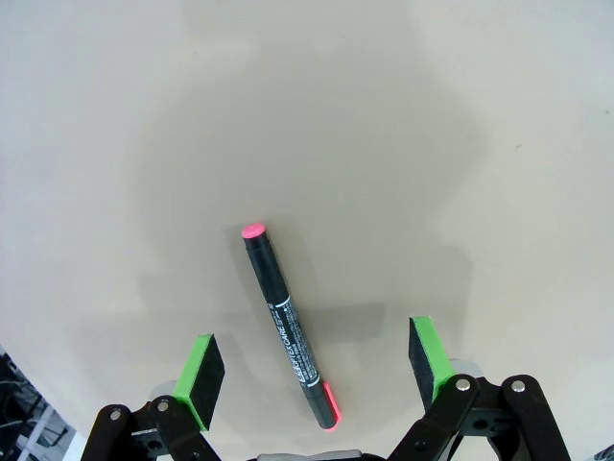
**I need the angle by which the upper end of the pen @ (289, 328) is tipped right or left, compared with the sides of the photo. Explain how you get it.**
Ends: upper (250, 225); lower (332, 430)
Result: left by 22°

